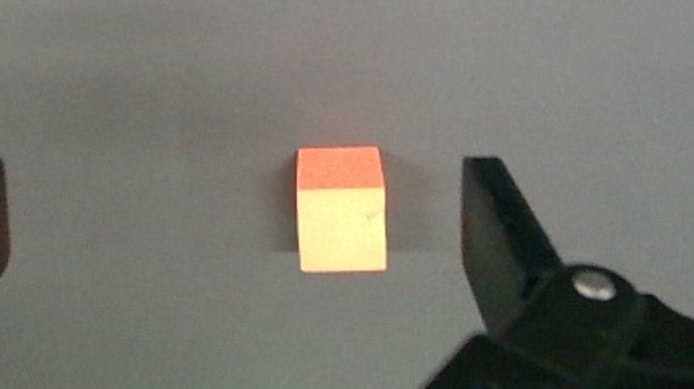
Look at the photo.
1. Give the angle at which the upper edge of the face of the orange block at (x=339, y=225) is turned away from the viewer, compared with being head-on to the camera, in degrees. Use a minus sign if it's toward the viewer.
-31
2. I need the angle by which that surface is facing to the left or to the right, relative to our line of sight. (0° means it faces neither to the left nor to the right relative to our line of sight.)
right by 2 deg
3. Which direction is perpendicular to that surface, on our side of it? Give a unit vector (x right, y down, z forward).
x=0.04, y=0.49, z=-0.87
